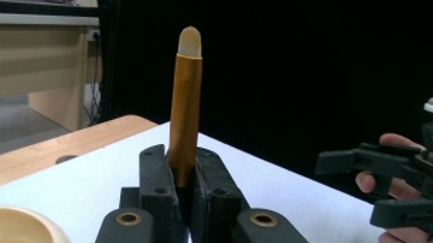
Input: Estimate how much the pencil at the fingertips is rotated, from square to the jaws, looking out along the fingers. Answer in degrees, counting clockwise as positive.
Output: 2
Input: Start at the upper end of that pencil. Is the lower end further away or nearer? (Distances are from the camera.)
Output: Further away.
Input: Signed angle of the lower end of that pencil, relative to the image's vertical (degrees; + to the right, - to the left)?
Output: -4
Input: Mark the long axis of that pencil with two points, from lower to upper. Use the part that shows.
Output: column 180, row 187 and column 192, row 27
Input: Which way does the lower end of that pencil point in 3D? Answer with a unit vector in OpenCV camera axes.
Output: [-0.09, 0.98, 0.17]
